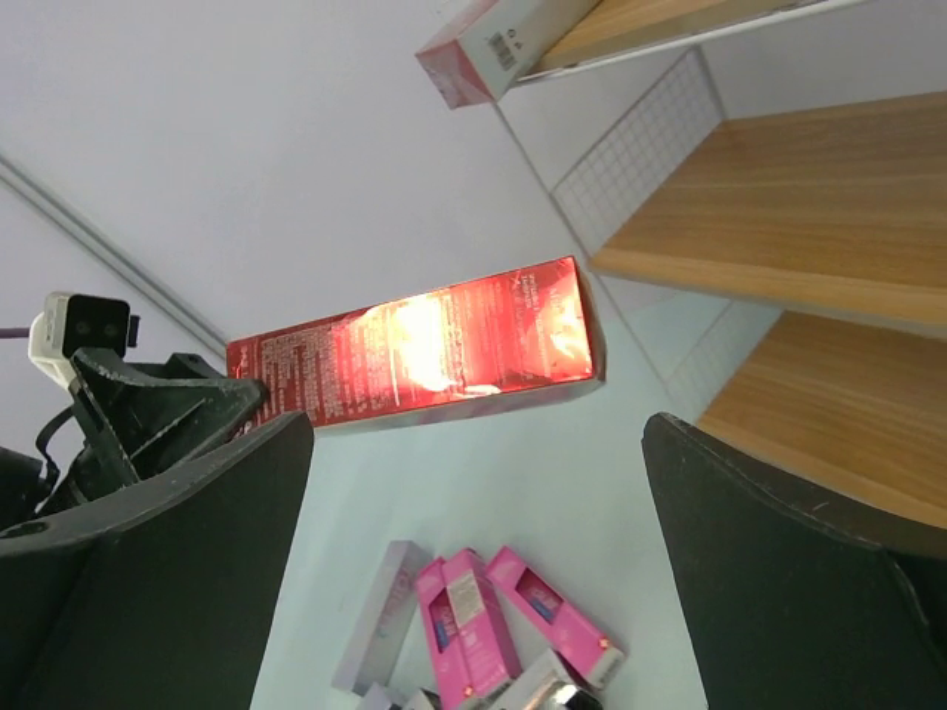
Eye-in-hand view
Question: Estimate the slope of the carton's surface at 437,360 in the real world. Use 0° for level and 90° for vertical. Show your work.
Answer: Normal (right, down, forward): [-0.35, -0.19, -0.92]
Up: [-0.59, -0.64, -0.49]
Result: 39°

